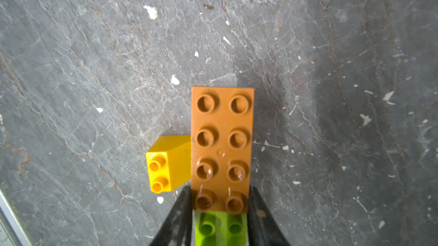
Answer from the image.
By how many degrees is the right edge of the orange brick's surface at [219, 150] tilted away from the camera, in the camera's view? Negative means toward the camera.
-3
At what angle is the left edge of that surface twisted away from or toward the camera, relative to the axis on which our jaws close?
2° away from the camera
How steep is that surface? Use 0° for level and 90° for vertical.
9°
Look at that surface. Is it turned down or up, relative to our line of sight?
down
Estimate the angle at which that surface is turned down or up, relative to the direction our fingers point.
22° up
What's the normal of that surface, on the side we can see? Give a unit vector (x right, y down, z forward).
[-0.06, 0.20, -0.98]
